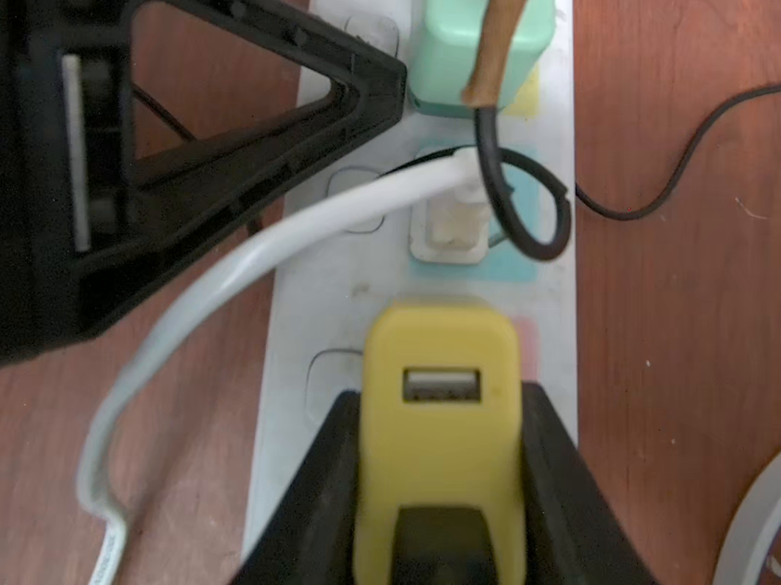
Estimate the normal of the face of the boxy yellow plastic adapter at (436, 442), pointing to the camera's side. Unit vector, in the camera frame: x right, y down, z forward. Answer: [-0.08, 0.06, -0.99]
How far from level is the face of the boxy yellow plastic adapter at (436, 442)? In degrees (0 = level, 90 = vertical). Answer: 6 degrees
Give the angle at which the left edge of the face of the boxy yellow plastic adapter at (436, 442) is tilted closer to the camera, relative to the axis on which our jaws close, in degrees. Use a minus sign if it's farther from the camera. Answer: 2
